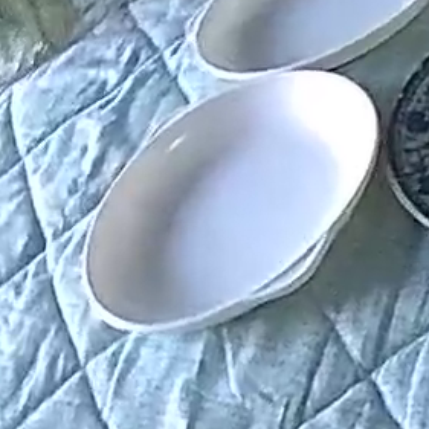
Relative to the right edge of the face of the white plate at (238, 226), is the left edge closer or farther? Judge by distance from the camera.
Farther
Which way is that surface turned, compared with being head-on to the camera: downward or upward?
Upward
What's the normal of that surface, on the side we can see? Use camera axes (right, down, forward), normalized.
x=-0.48, y=-0.66, z=-0.58
